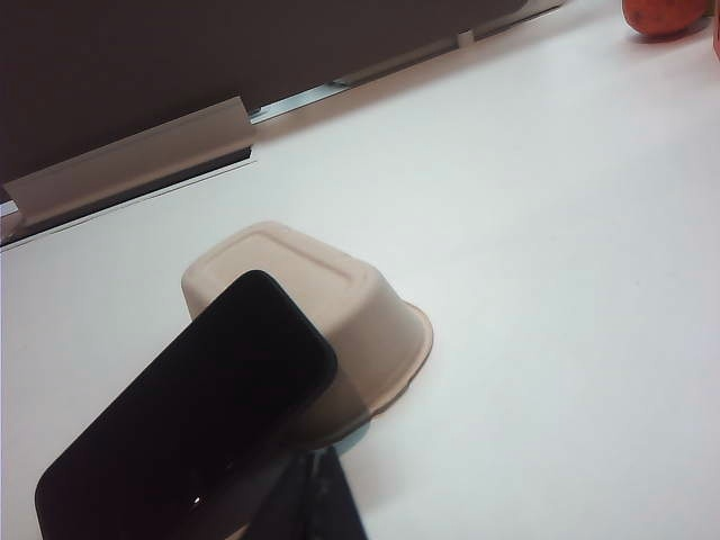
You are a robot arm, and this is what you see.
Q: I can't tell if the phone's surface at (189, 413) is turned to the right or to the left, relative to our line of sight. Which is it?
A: left
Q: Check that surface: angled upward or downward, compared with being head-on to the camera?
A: up
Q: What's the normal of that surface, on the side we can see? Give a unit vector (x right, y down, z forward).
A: (-0.37, -0.44, -0.82)
